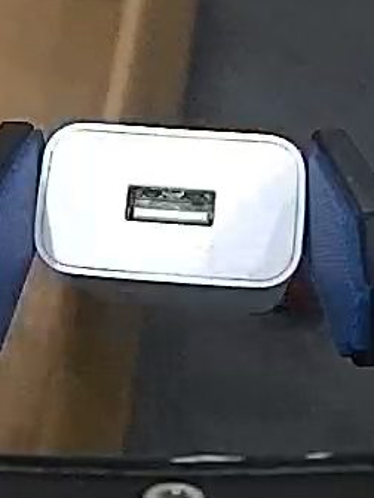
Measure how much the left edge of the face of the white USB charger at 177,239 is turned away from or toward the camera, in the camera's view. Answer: away by 1°
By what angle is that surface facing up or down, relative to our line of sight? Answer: up by 4°
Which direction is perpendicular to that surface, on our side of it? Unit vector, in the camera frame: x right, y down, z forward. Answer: (0.00, -0.06, -1.00)
